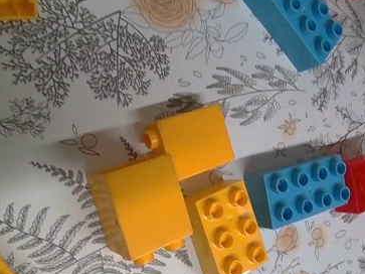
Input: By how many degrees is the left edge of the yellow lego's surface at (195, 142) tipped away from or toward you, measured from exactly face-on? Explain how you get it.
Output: Normal (right, down, forward): [0.46, -0.10, -0.88]
Result: 29 degrees toward me
